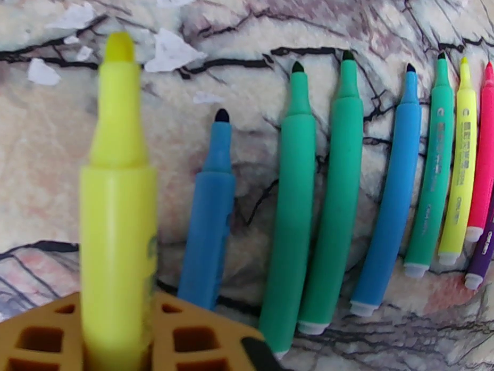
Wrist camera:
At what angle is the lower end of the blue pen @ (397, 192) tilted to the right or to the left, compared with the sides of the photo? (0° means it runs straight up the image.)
left by 12 degrees
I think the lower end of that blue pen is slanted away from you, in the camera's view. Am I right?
no
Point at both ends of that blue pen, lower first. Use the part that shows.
(359, 315) and (411, 64)
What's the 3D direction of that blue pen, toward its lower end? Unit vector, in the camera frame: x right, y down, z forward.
[-0.31, 0.93, -0.18]
